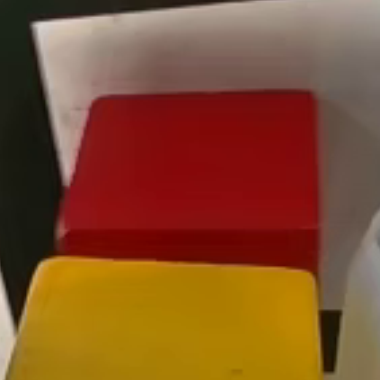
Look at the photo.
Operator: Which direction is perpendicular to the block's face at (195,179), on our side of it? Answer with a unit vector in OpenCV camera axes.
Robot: (-0.03, -0.81, -0.58)
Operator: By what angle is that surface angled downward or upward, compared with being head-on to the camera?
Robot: Upward by 55 degrees.
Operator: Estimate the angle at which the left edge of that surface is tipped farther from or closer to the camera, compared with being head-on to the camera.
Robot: Farther from the camera by 3 degrees.
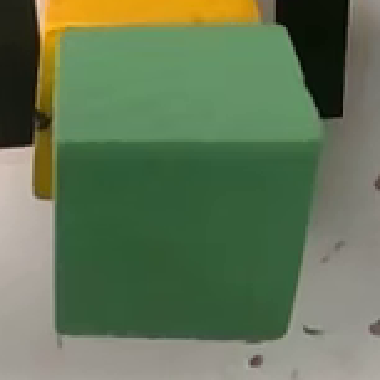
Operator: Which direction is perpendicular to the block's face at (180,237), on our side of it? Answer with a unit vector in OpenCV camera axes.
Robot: (0.09, 0.52, -0.85)
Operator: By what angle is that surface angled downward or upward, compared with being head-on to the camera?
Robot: Downward by 34 degrees.
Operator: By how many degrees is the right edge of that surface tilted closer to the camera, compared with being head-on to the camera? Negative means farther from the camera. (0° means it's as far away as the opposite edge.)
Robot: -5
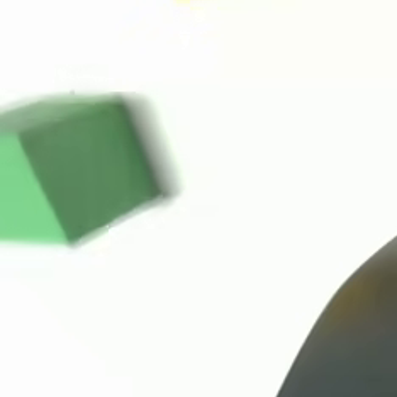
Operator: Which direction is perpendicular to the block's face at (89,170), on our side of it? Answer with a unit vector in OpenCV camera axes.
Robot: (0.72, -0.02, -0.70)
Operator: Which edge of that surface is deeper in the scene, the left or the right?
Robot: The right edge.
